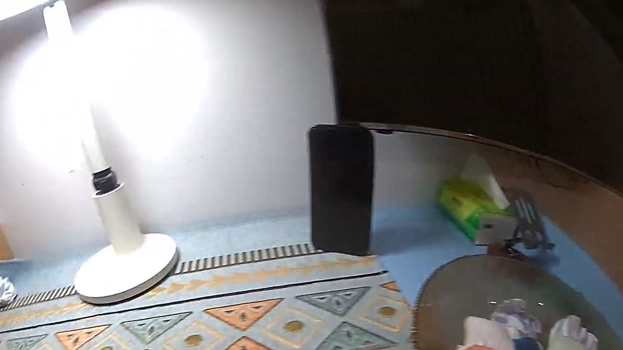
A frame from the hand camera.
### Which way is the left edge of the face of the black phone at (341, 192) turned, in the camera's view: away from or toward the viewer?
away from the viewer

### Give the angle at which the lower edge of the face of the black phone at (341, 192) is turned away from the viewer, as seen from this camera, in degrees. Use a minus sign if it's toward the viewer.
14

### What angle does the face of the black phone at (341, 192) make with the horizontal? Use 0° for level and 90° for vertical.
84 degrees

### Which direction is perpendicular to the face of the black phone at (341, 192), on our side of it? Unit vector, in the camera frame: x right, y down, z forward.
[-0.23, 0.20, -0.95]

